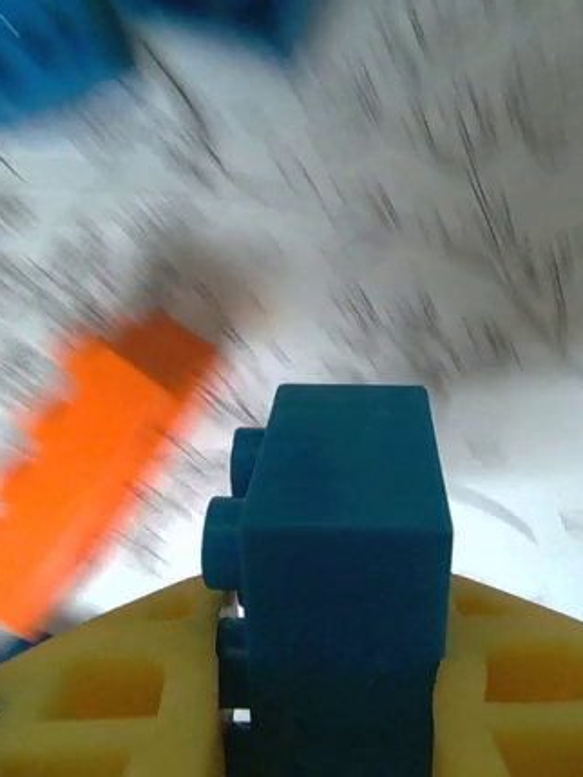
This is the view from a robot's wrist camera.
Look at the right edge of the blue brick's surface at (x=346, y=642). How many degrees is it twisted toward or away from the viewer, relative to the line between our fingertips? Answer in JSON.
{"direction": "toward", "degrees": 3}
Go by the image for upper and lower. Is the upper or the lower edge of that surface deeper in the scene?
Lower.
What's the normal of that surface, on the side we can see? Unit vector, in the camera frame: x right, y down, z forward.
(-0.08, 0.30, -0.95)
